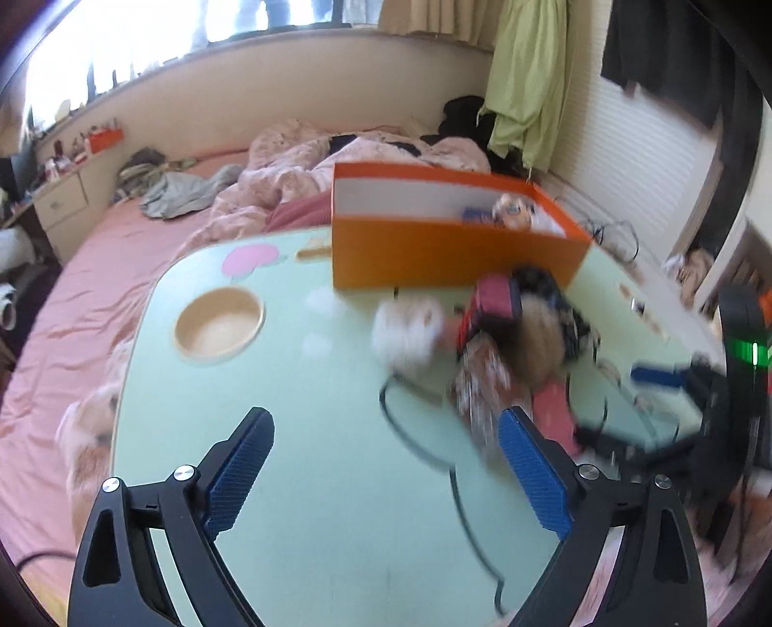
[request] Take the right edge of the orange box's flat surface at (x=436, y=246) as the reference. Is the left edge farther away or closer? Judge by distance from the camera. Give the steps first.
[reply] Normal (right, down, forward): (0.14, 0.75, -0.64)
Result: Closer
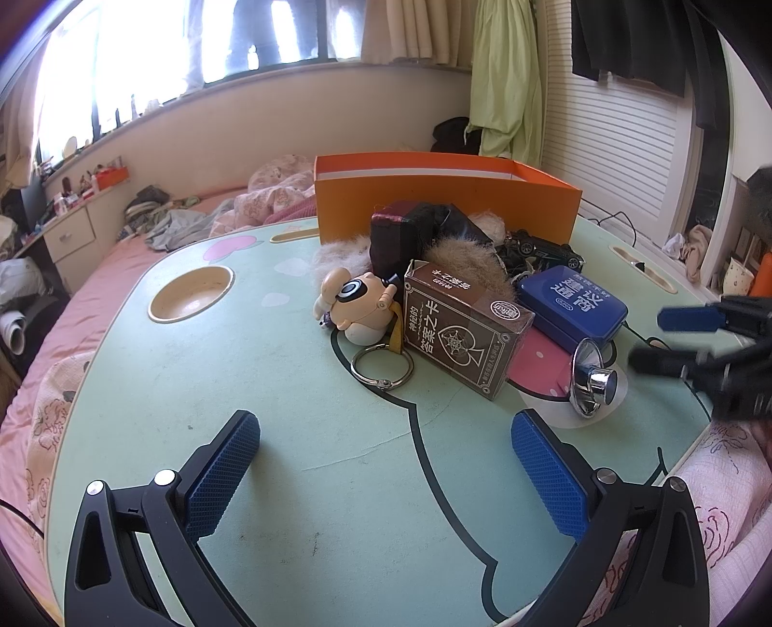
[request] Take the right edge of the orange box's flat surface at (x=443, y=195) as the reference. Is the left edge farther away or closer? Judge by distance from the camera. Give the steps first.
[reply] Normal (right, down, forward): (0.22, 0.65, -0.73)
Result: Closer
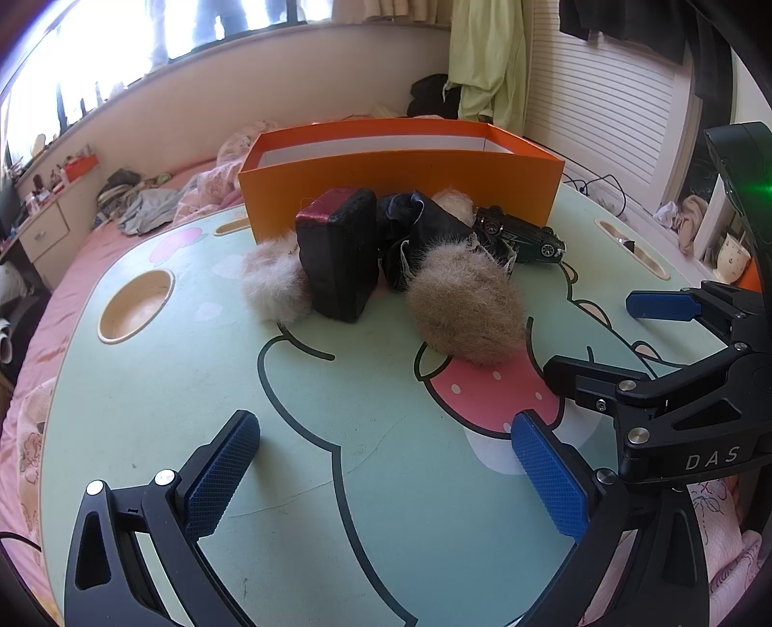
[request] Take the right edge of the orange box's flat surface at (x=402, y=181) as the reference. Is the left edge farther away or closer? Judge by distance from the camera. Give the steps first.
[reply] Normal (right, down, forward): (0.28, 0.73, -0.62)
Result: Closer
